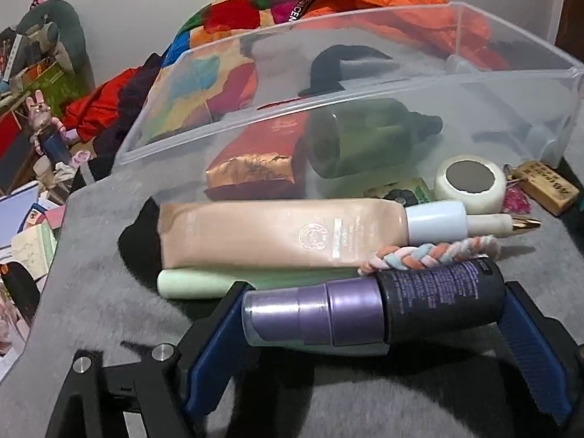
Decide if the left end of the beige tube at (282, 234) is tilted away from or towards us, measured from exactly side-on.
away

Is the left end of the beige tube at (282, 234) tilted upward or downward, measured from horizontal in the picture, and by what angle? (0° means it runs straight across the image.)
down by 2°

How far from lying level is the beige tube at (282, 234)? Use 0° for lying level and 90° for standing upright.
5°

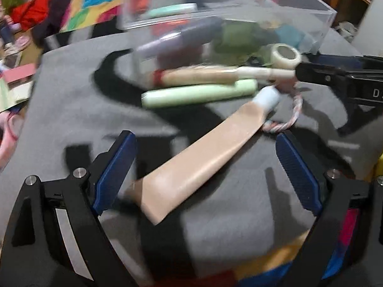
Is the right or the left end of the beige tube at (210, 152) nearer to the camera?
left

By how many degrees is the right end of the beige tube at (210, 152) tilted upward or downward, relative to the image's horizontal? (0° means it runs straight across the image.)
up by 40°

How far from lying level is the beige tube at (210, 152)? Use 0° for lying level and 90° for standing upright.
2°

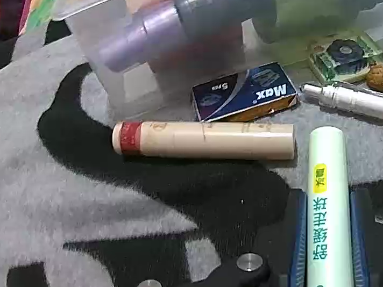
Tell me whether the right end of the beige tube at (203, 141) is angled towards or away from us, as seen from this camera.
towards

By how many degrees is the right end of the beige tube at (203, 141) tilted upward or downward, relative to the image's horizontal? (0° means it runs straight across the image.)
down by 2°

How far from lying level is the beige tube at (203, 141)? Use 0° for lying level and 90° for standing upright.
2°

